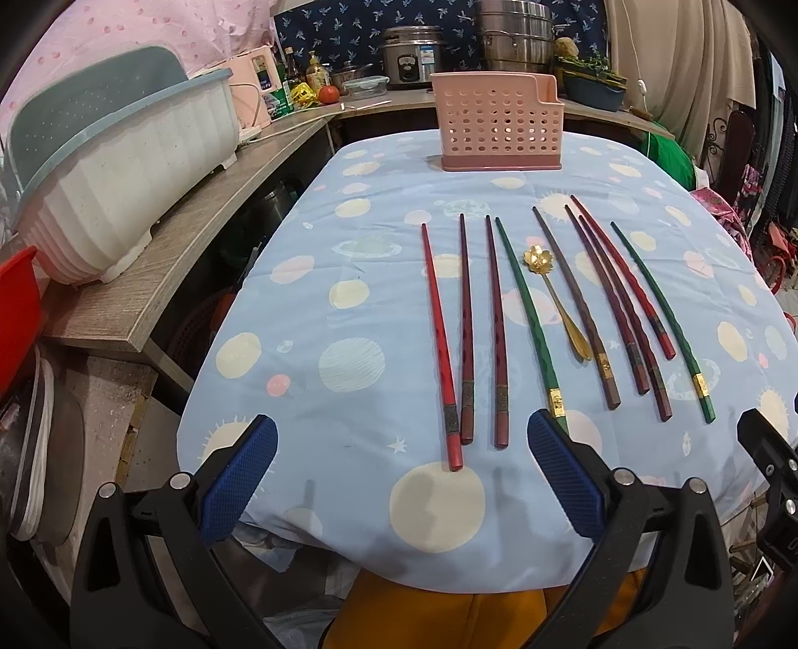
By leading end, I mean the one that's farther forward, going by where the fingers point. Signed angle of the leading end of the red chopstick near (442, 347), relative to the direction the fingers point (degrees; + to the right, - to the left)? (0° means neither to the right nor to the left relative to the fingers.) -2
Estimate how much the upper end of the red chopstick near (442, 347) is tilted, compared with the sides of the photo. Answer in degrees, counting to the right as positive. -8
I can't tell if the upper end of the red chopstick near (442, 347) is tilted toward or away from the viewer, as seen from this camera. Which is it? Away from the viewer
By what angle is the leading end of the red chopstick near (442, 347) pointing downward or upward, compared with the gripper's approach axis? Upward by 34 deg
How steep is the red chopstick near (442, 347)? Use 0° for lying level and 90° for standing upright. 1 deg
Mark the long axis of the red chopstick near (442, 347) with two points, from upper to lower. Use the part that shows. (422, 223) and (456, 470)
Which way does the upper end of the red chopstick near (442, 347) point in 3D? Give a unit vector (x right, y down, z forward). (-0.03, -0.76, 0.65)
